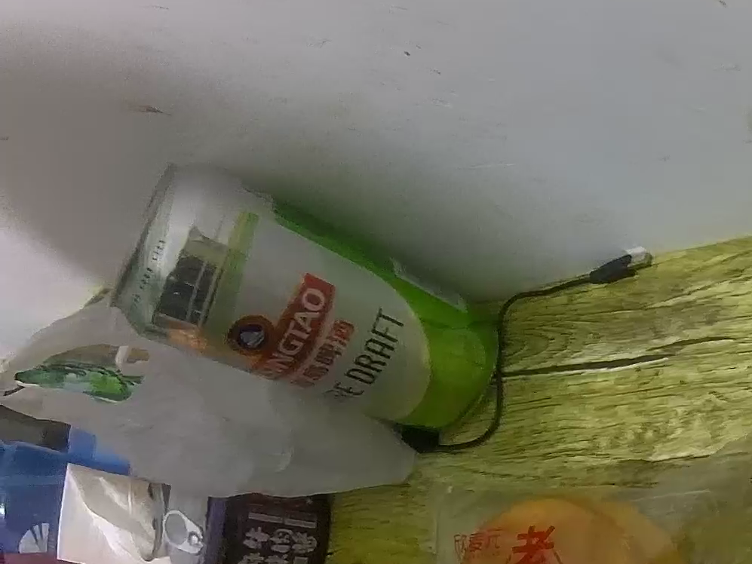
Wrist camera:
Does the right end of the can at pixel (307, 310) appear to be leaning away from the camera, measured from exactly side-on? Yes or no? yes
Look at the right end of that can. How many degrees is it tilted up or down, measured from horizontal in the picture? down by 25°
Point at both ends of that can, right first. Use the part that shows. (484, 391) and (135, 232)
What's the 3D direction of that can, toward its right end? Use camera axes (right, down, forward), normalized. (0.80, 0.43, 0.42)
